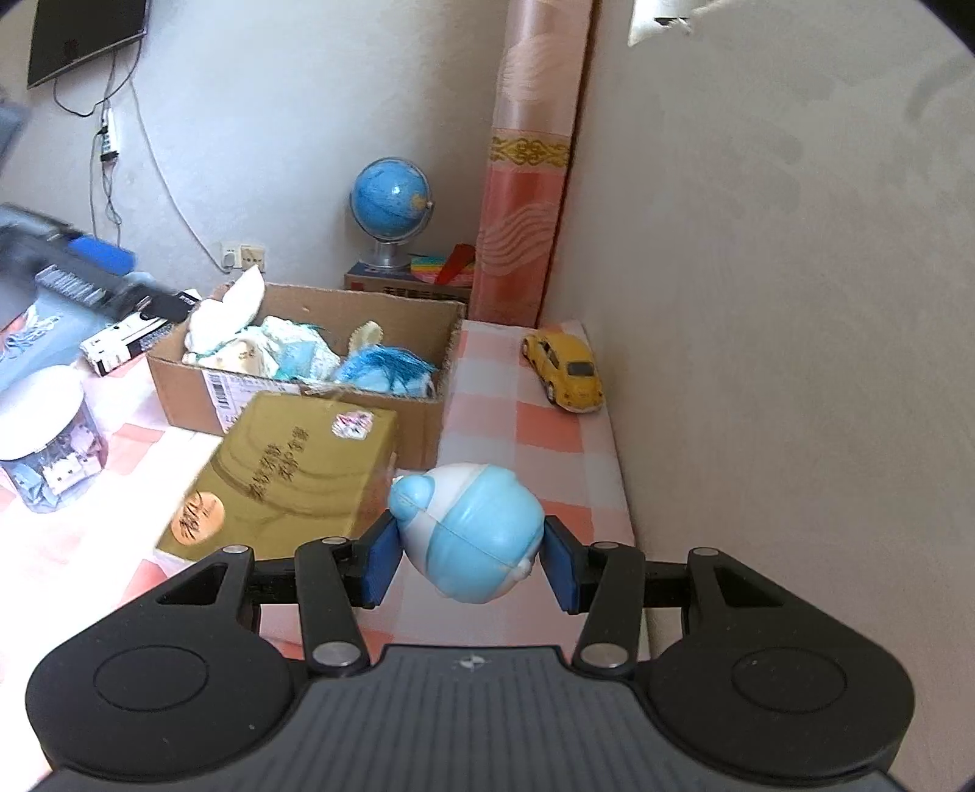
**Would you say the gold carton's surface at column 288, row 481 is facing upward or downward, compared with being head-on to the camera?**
Up.

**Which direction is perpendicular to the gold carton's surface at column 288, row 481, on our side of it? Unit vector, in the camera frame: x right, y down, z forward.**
[0.14, -0.80, -0.58]

